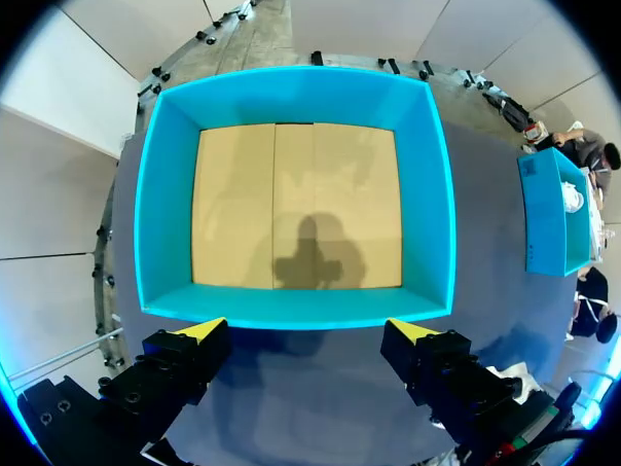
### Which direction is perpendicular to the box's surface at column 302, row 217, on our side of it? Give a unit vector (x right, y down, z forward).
x=0.03, y=-0.03, z=-1.00

